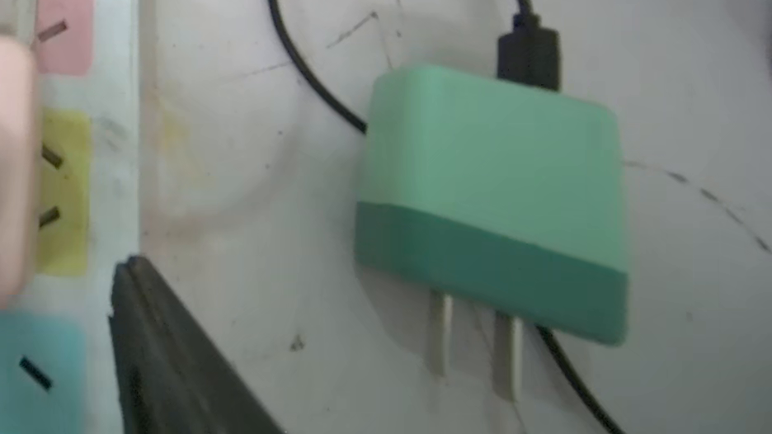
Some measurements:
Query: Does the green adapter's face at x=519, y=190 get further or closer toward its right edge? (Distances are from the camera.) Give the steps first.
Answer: Normal (right, down, forward): [0.43, -0.01, -0.90]
Result: Further.
